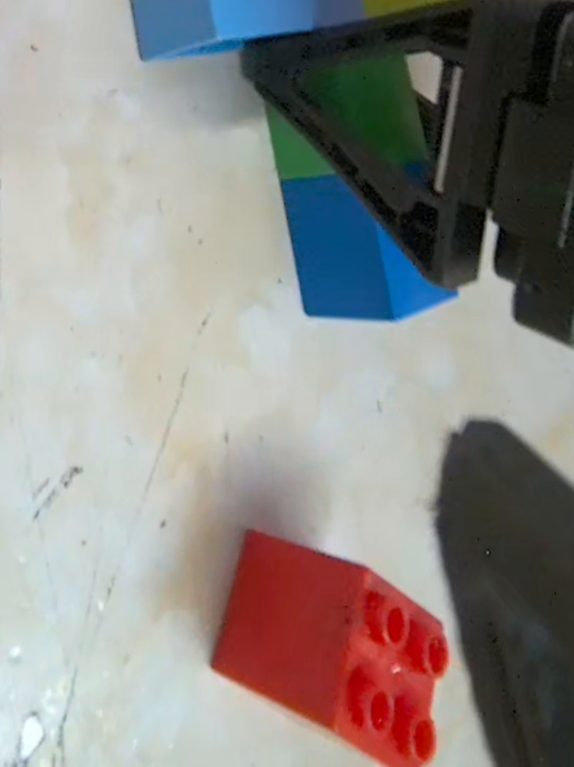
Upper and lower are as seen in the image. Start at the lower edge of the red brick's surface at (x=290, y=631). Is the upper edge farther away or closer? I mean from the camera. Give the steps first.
Normal (right, down, forward): [-0.59, -0.42, -0.69]
Result: Farther away

